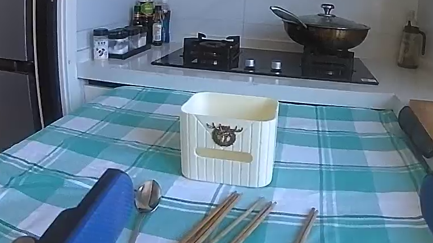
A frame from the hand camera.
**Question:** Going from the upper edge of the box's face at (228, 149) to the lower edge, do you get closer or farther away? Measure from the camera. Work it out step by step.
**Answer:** Normal (right, down, forward): (-0.22, 0.37, -0.90)
Result: farther away

